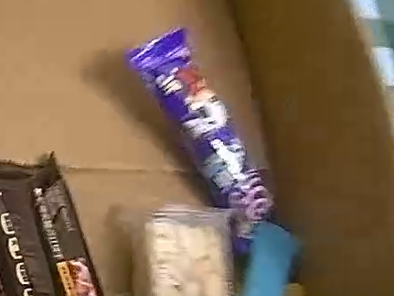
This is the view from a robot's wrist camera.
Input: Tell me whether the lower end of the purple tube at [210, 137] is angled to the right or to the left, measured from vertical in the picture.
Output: Right.
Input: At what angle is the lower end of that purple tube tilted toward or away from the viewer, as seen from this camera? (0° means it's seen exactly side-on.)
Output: Away by 5°.
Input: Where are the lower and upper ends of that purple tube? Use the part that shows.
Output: [266, 238] and [150, 37]
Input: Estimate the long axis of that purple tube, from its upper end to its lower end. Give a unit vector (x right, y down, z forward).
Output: x=0.51, y=0.85, z=0.08
